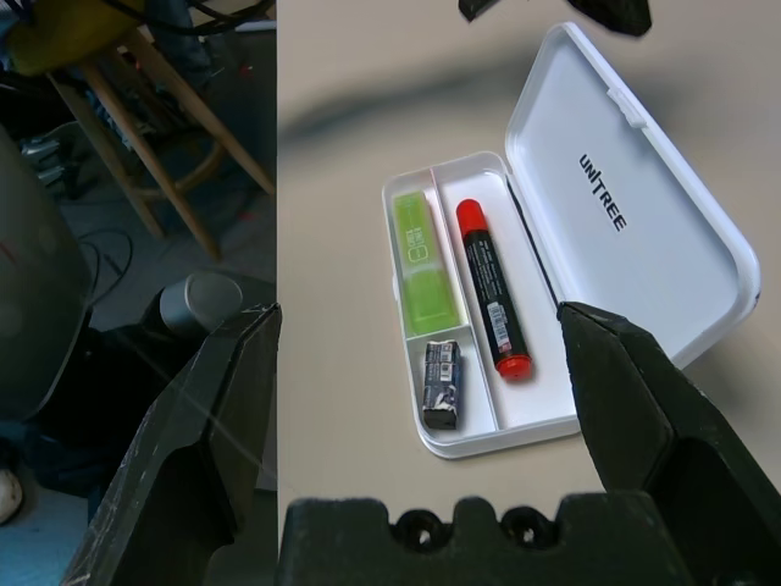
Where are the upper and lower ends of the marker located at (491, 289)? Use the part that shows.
(466, 199) and (517, 380)
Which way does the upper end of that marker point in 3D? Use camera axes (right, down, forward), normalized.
x=-0.10, y=-0.79, z=0.60
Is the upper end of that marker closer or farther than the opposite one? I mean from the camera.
farther
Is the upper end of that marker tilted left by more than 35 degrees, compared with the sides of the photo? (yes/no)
no
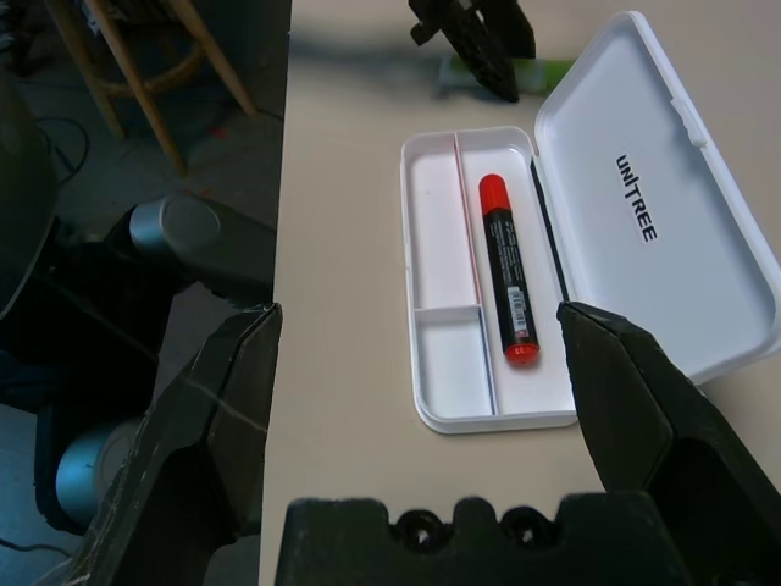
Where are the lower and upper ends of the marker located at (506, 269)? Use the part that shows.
(523, 365) and (489, 174)
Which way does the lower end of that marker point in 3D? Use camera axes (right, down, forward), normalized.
x=0.03, y=0.87, z=-0.49
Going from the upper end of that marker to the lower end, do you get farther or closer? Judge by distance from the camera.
closer
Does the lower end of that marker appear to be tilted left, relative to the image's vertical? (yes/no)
no
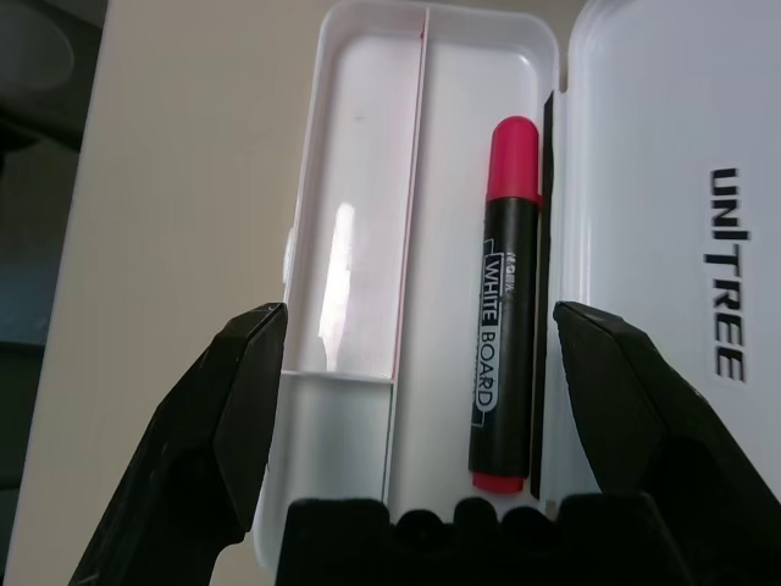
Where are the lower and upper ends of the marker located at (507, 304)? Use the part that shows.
(496, 493) and (516, 116)
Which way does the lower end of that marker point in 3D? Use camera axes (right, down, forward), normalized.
x=-0.09, y=0.98, z=-0.18
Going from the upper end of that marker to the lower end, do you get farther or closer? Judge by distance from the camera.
closer
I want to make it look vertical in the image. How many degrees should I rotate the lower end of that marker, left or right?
turn it right by 3 degrees
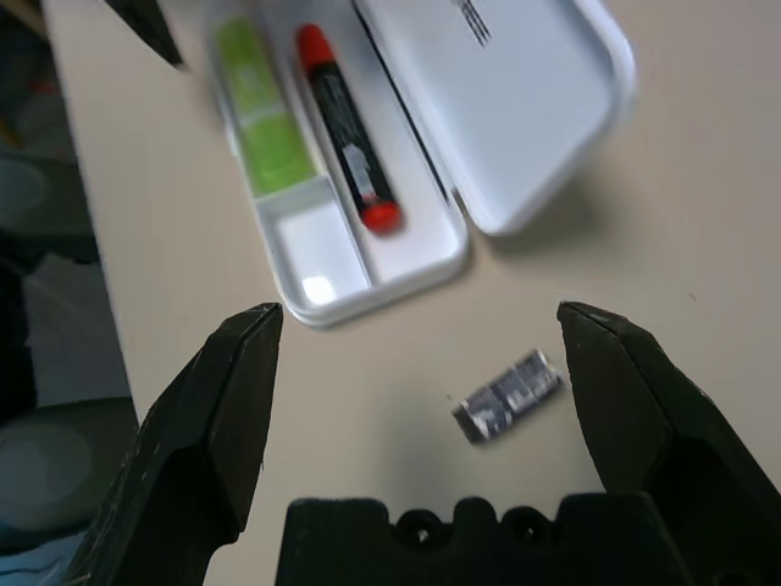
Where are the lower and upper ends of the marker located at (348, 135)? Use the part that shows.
(387, 232) and (305, 25)
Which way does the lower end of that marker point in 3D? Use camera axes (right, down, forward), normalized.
x=0.34, y=0.89, z=-0.32
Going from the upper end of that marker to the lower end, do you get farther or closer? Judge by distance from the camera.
closer
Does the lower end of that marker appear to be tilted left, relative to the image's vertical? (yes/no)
no
